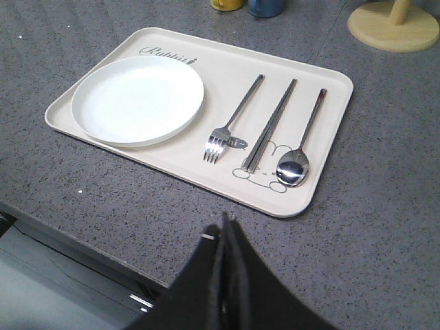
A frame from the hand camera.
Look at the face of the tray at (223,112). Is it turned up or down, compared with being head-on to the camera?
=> up
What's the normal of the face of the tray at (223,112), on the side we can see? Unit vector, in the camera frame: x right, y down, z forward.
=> x=-0.02, y=-0.61, z=-0.79
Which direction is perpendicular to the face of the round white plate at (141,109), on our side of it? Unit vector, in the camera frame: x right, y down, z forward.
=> x=-0.04, y=-0.61, z=-0.79
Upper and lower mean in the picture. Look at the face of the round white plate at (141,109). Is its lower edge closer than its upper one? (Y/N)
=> Y
